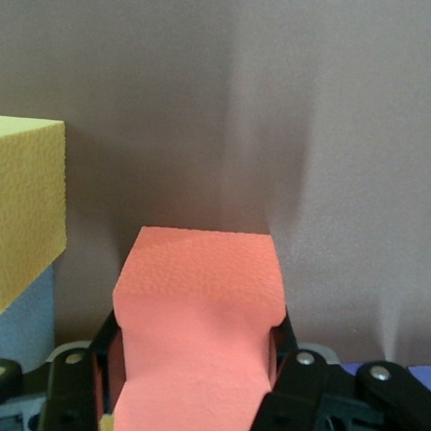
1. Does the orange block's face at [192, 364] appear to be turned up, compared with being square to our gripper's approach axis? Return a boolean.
false
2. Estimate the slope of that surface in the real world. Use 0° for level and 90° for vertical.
1 deg
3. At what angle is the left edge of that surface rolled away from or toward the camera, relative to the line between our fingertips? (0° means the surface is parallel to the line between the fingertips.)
0 deg
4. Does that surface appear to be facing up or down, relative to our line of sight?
down
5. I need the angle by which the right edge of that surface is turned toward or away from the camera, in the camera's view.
5 deg toward the camera
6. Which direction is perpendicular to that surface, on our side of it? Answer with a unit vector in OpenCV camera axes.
x=-0.02, y=0.32, z=-0.95
